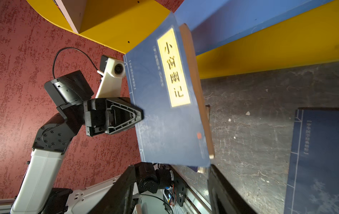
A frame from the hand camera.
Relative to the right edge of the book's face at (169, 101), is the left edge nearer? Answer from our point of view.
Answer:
No.
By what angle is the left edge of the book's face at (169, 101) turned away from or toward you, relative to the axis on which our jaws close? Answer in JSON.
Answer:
{"direction": "away", "degrees": 37}
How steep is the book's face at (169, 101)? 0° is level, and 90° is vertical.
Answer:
32 degrees.
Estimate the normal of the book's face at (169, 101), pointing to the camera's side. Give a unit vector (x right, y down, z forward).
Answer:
[-0.60, 0.13, -0.79]
